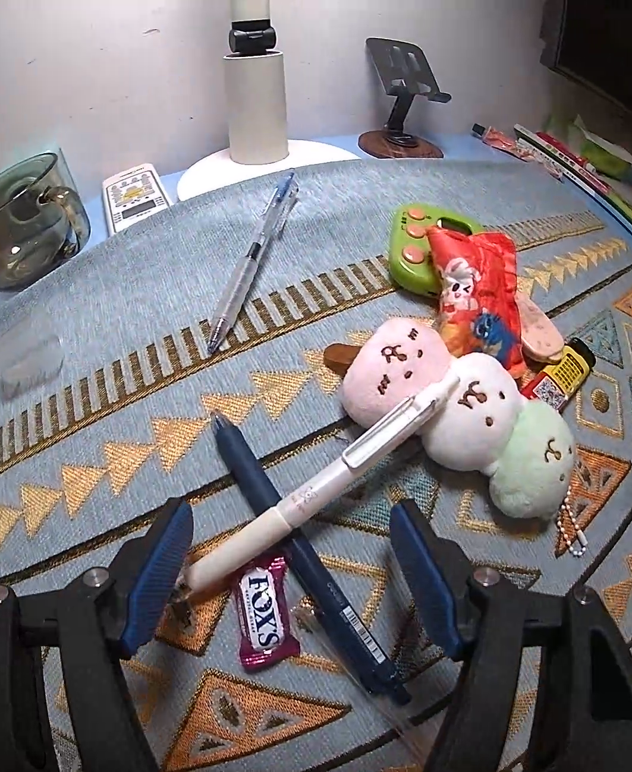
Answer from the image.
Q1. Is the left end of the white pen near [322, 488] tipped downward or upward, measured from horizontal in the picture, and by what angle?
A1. 38 degrees down.

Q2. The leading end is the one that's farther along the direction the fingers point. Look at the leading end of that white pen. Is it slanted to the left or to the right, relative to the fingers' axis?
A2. Right.

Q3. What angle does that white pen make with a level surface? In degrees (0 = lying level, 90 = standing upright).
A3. 10 degrees.

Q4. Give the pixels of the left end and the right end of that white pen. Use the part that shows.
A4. [171, 597] and [464, 368]

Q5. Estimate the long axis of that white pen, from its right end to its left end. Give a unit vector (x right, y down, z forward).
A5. (-0.78, 0.59, -0.20)

